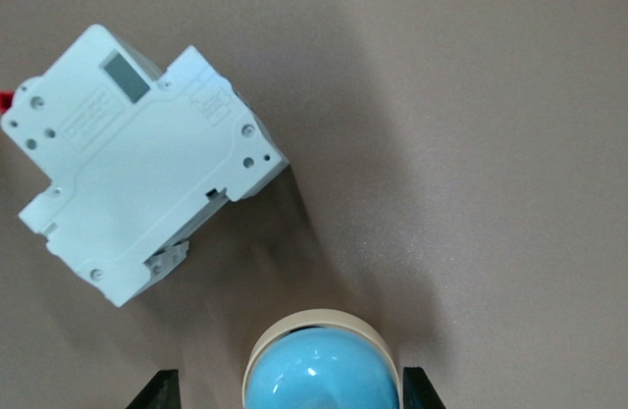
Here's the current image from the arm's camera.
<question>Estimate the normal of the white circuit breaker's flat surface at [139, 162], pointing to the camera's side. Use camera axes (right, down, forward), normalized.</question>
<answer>x=-0.01, y=0.07, z=-1.00</answer>
